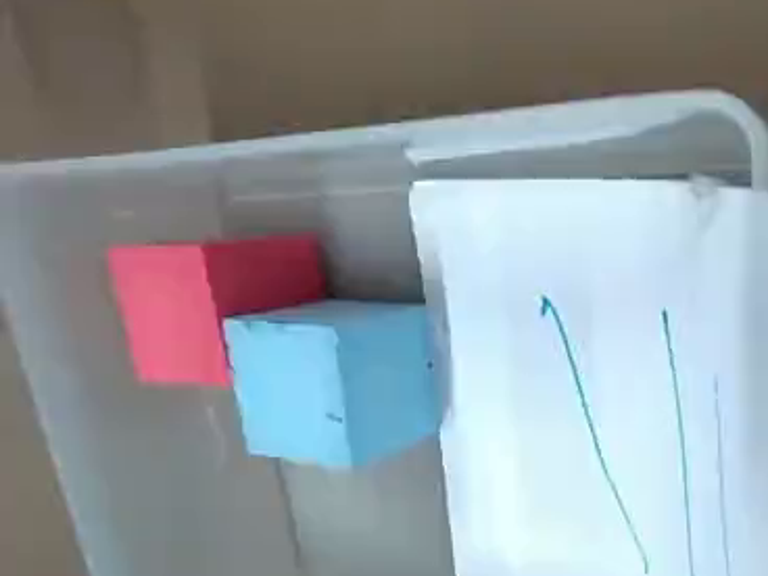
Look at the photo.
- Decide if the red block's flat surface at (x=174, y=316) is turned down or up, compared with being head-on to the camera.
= Down.
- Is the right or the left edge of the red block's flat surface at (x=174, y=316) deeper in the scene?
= The left edge.
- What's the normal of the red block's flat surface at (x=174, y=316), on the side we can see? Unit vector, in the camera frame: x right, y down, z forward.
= x=-0.64, y=0.15, z=-0.75
